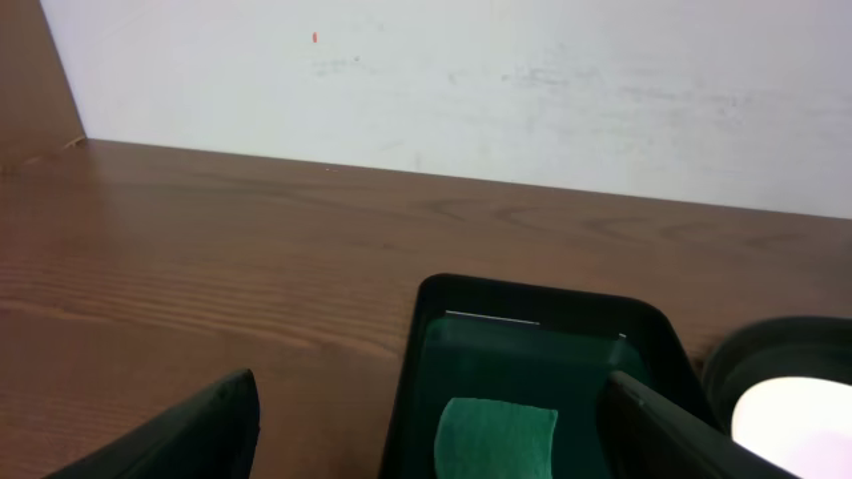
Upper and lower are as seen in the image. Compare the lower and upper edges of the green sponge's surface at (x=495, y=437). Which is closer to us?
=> the lower edge
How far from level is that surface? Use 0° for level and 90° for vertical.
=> 5 degrees
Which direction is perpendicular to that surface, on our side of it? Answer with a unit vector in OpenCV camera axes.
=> (0.06, -0.80, -0.60)
